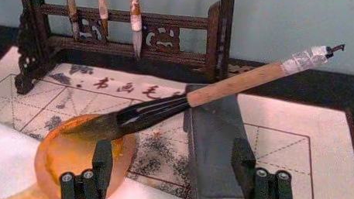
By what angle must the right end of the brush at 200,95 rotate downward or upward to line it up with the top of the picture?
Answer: Turn it 19° down.
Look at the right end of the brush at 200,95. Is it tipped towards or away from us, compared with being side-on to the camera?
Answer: Towards.
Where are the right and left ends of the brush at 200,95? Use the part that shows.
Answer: 344,46 and 65,141
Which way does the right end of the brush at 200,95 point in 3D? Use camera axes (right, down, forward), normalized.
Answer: [0.88, -0.30, -0.38]
